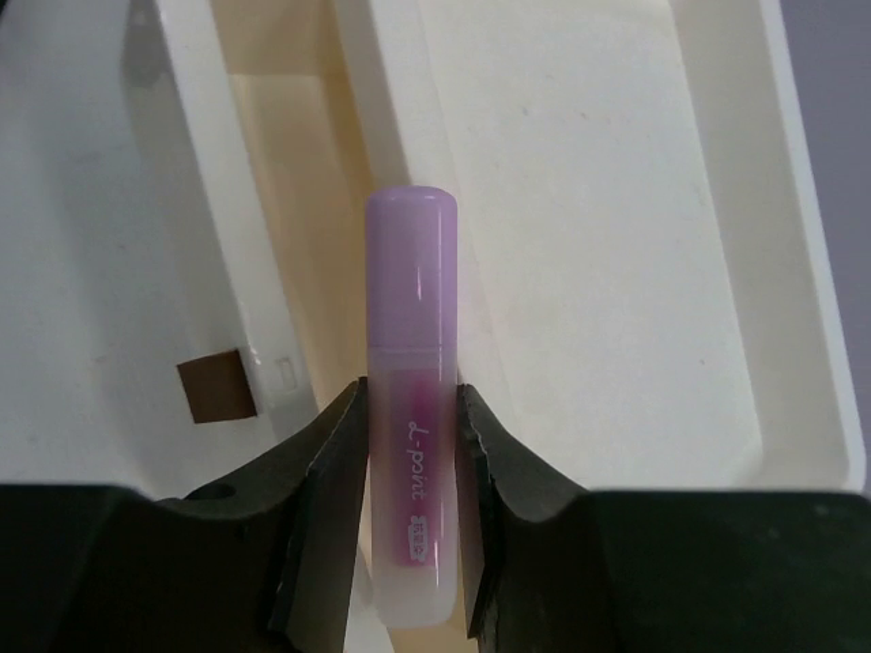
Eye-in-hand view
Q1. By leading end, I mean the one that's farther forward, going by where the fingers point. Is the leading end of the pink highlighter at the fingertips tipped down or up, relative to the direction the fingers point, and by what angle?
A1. Up by 42°.

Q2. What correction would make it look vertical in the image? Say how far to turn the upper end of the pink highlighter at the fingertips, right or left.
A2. 0°.

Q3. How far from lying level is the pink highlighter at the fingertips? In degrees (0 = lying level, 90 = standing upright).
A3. 7°.

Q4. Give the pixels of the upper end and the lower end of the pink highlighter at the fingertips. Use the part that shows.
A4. x=410, y=186 and x=409, y=627

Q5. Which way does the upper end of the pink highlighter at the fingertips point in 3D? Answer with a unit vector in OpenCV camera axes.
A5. [0.00, -1.00, -0.03]

